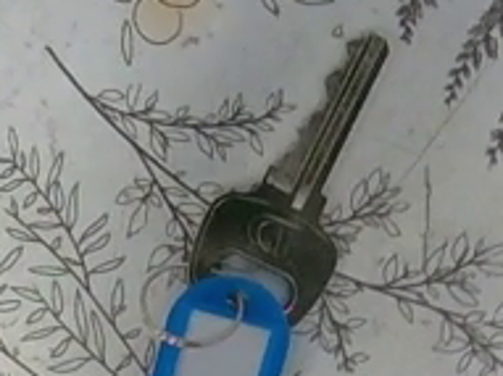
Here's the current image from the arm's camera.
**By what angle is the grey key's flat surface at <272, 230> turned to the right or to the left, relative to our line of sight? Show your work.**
Normal (right, down, forward): x=-0.03, y=-0.01, z=-1.00
Result: 0°

